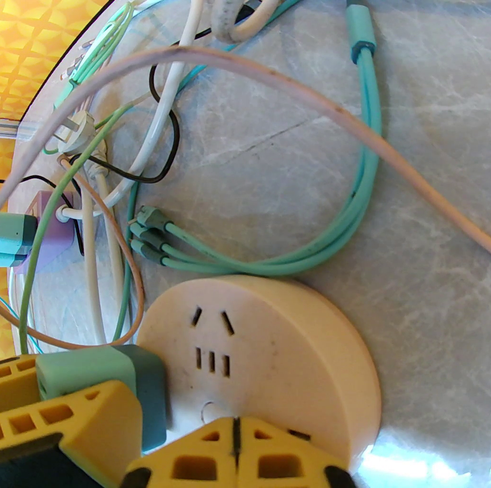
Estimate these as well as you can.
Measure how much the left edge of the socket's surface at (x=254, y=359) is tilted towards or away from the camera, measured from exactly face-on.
Away from the camera by 37°.
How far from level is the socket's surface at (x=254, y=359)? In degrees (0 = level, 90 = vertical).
1°.
